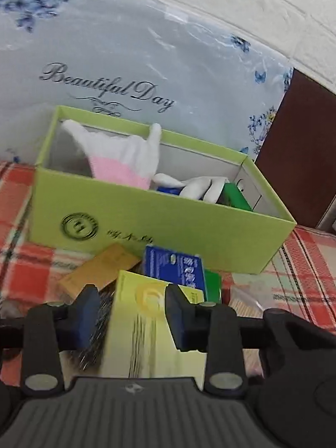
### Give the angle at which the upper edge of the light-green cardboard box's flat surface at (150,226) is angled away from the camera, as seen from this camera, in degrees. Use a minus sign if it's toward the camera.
-42

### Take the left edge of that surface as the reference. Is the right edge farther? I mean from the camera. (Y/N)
Y

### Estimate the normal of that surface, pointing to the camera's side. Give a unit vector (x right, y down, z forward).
x=0.16, y=0.66, z=-0.73

